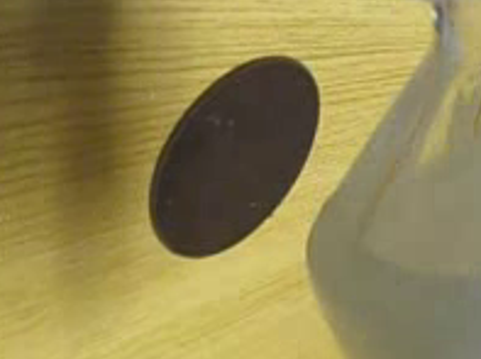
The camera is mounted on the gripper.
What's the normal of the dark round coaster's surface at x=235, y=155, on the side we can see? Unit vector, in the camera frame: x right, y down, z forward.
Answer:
(0.70, 0.44, -0.57)
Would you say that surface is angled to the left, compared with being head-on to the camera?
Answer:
No
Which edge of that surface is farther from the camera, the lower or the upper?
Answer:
Lower
